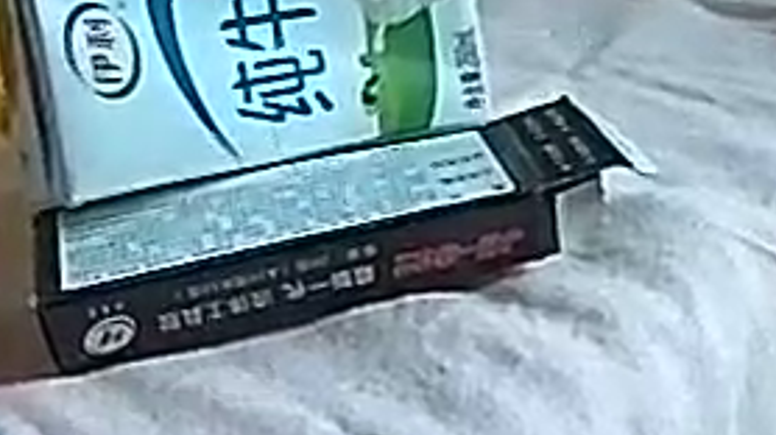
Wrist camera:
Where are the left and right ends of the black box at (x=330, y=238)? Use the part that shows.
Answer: (x=36, y=309) and (x=625, y=172)
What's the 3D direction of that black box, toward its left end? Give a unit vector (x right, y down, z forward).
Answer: (-0.97, 0.22, -0.11)
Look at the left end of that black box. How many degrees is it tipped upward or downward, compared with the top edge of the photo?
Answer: 13 degrees down
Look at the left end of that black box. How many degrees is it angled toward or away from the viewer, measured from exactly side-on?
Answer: 4 degrees toward
